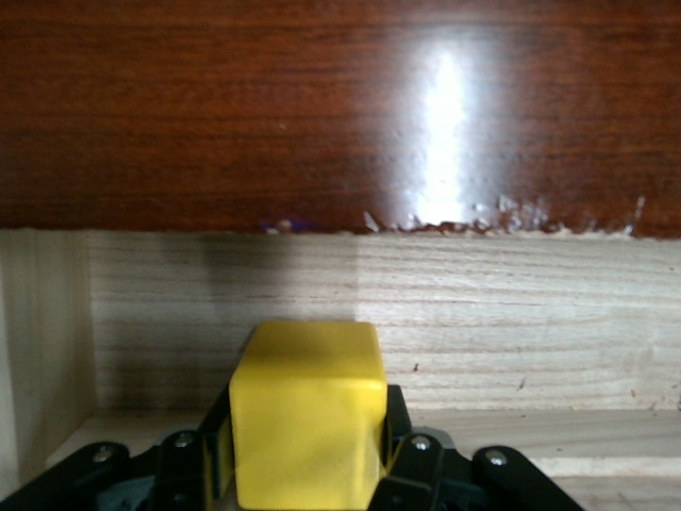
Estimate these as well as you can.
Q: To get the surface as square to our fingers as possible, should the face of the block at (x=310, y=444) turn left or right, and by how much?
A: Turn it right by 1 degree.
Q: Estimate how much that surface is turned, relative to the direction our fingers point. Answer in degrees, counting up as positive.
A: -1
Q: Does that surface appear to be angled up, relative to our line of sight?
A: Nope.
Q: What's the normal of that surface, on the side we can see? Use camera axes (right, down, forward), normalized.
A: [-0.02, 0.13, -0.99]
